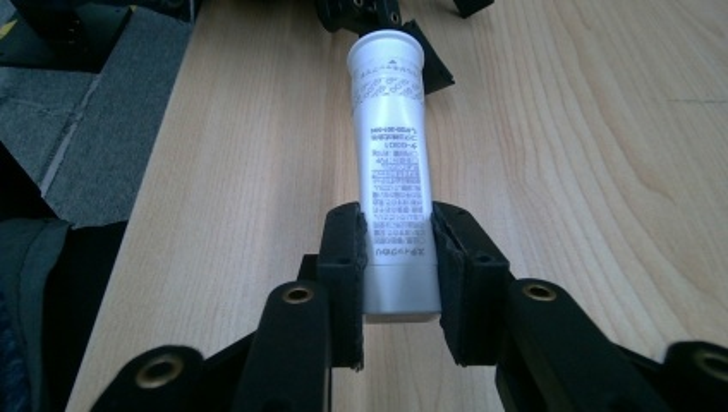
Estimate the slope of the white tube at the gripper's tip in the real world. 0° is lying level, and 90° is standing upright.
20°
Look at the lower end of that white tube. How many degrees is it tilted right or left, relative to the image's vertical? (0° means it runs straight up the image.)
3° right
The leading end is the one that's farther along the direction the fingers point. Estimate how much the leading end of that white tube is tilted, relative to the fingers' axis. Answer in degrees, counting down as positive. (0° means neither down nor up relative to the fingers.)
-63
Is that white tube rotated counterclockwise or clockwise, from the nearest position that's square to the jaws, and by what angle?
3° counterclockwise
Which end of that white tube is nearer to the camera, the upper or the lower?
lower
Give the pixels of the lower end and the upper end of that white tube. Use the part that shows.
(x=403, y=316) and (x=387, y=30)
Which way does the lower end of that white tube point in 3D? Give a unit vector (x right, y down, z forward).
(0.04, 0.99, -0.17)
